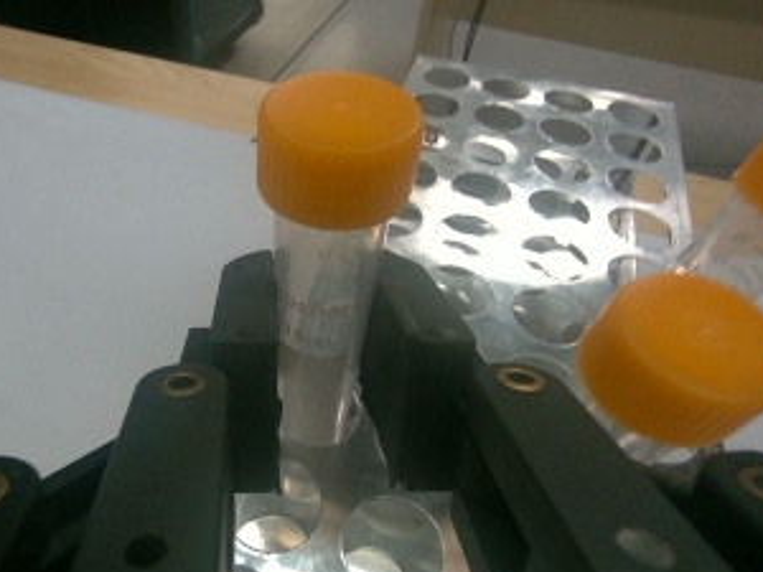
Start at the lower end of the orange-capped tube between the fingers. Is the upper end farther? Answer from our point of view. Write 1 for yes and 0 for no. 0
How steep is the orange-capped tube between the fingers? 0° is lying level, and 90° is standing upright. 86°.
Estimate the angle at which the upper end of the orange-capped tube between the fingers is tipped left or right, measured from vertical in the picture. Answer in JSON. {"direction": "right", "degrees": 4}
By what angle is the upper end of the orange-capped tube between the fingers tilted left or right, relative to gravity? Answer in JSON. {"direction": "left", "degrees": 2}
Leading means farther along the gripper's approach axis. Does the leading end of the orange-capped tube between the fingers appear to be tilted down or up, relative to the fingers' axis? Down.
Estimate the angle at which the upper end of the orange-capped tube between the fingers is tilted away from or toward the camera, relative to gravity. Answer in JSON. {"direction": "toward", "degrees": 3}
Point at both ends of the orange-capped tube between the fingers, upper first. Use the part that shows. (342, 72) and (313, 445)
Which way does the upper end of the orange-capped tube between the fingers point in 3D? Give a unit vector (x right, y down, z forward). x=0.13, y=-0.64, z=-0.76
